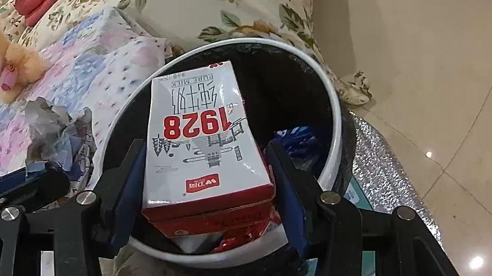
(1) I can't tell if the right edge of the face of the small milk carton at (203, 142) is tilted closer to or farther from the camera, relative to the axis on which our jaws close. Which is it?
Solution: closer
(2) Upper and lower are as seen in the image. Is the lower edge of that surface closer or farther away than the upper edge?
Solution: closer
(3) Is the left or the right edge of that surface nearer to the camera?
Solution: right
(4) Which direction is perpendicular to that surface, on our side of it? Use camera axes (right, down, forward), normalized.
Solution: x=-0.11, y=-0.63, z=-0.77
